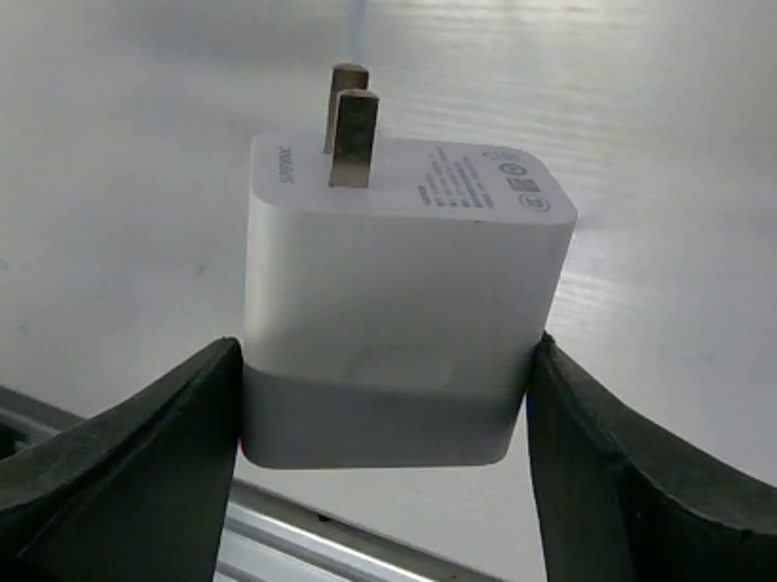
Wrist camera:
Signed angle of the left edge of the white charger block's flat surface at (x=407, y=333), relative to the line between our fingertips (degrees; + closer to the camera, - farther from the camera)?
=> 8
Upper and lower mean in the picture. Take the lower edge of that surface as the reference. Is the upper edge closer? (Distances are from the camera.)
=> Yes.
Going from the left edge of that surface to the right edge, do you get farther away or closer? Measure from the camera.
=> Farther away.
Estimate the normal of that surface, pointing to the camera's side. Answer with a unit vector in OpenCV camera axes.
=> x=0.11, y=0.54, z=-0.84
